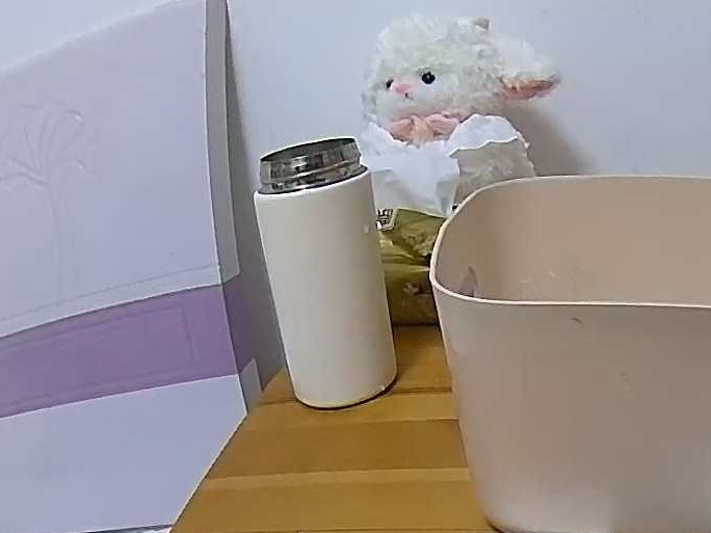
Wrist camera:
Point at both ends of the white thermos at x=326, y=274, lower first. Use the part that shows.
x=349, y=407 and x=309, y=141
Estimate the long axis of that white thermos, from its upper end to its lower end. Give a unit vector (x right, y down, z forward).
x=0.15, y=0.94, z=0.31
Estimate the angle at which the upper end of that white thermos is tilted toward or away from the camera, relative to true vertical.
0°
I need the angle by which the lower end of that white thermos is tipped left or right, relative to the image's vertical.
9° right
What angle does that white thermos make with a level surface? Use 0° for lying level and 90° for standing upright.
89°
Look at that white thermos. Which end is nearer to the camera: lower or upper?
The upper end
